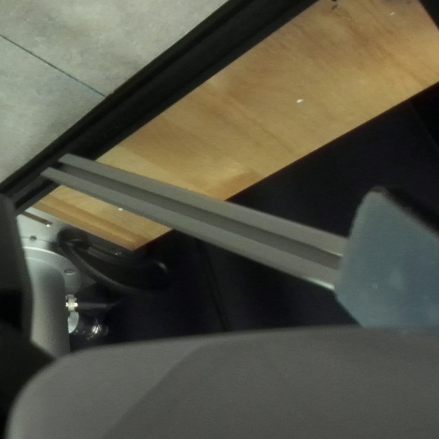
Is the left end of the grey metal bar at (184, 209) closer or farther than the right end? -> Farther
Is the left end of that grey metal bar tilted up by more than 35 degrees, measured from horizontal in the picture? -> Nope
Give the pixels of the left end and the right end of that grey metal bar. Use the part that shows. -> (47, 161) and (343, 265)
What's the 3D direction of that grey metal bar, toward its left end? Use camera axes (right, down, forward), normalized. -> [-0.74, -0.28, 0.61]
